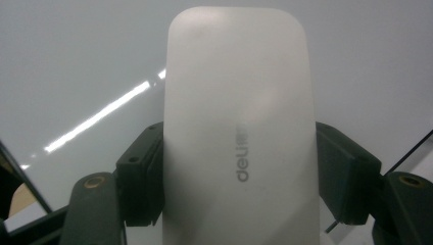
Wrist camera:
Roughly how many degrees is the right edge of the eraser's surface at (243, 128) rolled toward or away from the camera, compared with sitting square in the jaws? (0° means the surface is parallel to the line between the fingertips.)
2° away from the camera

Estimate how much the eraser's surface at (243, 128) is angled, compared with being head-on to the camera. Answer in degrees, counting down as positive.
-7

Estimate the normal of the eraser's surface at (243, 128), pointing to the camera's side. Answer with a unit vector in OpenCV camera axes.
[0.03, -0.14, -0.99]

